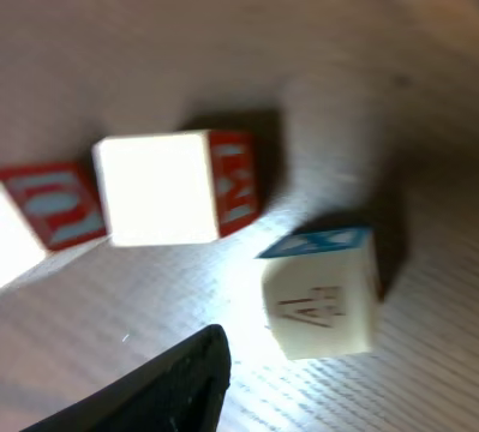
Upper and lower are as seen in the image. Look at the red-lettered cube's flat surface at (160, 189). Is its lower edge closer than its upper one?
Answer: No.
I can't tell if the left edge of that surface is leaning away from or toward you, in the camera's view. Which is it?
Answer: Away.
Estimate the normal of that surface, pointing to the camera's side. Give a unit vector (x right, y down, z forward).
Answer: (-0.40, 0.19, -0.90)
